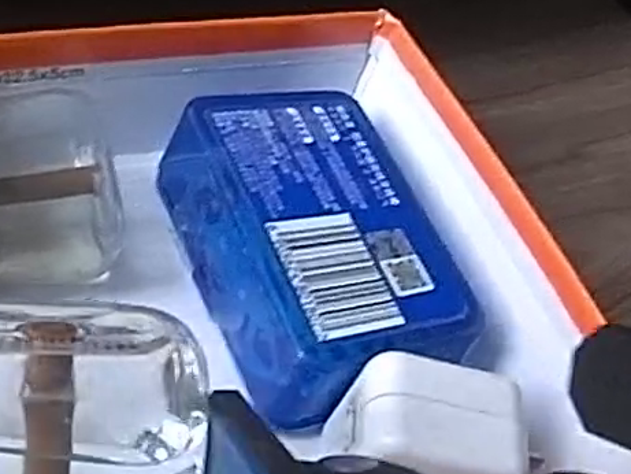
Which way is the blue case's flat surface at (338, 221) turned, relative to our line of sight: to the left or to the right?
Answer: Right.
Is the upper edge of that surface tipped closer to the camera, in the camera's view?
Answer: No.
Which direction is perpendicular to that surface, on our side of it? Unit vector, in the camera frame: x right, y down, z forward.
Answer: [0.35, -0.61, -0.71]
